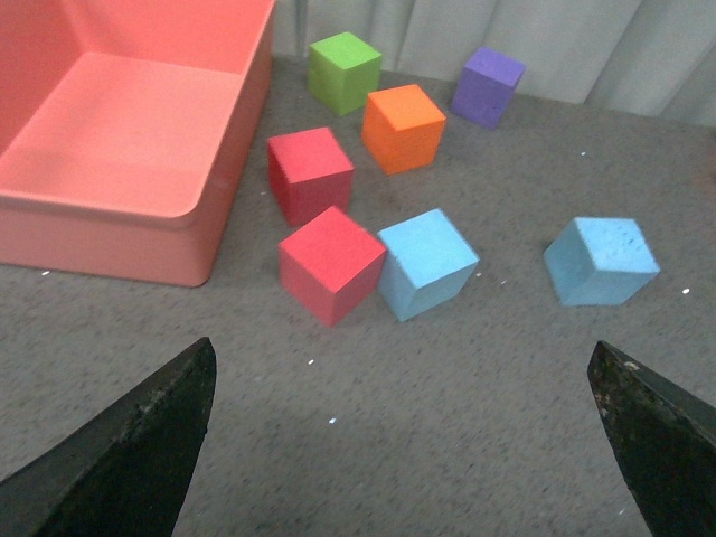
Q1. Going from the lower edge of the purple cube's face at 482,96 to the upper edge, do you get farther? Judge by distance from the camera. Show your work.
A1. Normal (right, down, forward): [-0.55, 0.64, -0.54]
Result: nope

